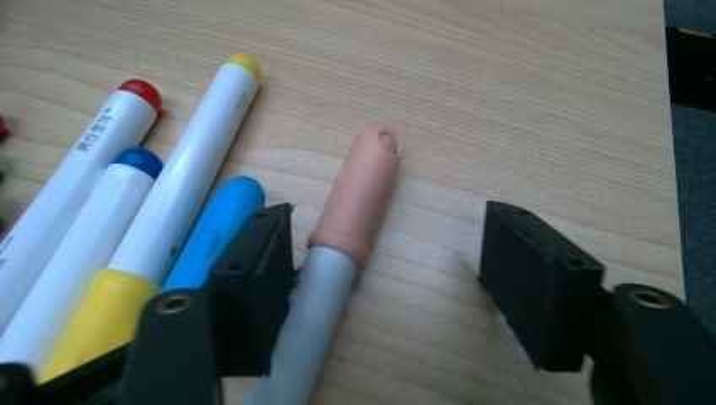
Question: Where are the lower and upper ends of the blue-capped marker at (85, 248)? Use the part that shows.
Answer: (11, 372) and (143, 148)

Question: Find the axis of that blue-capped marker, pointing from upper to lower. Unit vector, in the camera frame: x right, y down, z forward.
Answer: [-0.17, 0.86, -0.49]

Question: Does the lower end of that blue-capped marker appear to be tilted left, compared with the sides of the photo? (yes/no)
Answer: yes

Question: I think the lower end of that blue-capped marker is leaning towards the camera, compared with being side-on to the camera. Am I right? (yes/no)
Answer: yes

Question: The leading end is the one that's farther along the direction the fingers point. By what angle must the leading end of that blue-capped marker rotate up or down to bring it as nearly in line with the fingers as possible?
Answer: turn it 42° down

